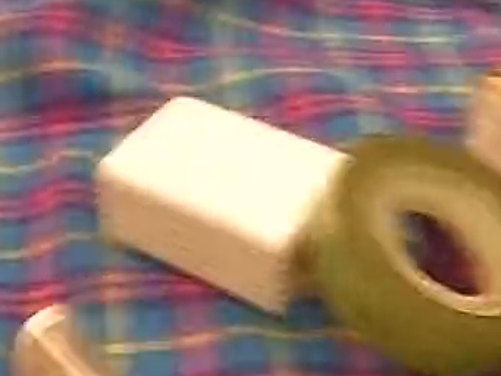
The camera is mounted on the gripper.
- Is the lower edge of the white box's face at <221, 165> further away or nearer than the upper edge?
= nearer
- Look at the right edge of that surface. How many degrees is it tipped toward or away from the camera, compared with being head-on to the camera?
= toward by 4 degrees
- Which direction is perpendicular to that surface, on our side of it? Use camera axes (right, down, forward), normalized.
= x=-0.02, y=-0.72, z=-0.69
